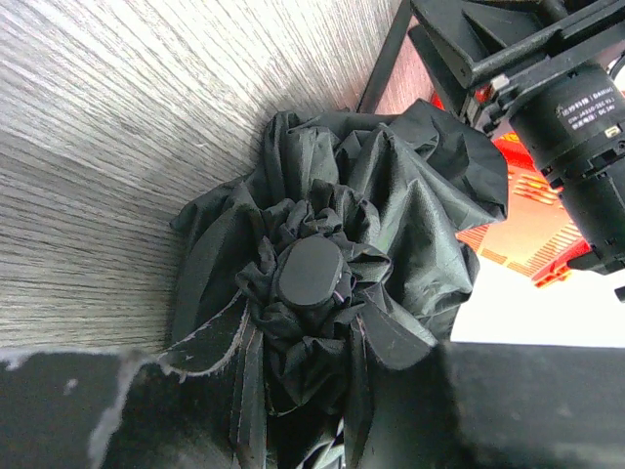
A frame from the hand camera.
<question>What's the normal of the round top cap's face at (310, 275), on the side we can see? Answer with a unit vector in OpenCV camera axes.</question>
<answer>(-0.08, -0.66, -0.75)</answer>
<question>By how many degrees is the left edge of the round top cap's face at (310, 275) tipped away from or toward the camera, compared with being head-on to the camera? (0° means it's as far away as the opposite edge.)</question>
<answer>away by 6°</answer>
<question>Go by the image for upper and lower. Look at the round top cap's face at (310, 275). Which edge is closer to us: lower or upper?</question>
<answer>lower</answer>
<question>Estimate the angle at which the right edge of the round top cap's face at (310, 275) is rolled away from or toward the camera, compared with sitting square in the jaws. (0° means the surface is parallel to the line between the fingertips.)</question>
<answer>toward by 5°</answer>
